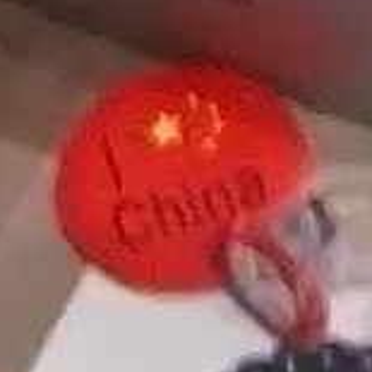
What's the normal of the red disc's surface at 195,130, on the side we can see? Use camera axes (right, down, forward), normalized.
x=-0.28, y=-0.34, z=-0.89

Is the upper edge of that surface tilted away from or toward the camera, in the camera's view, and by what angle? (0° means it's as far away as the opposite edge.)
away by 23 degrees

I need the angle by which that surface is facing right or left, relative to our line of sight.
left by 17 degrees

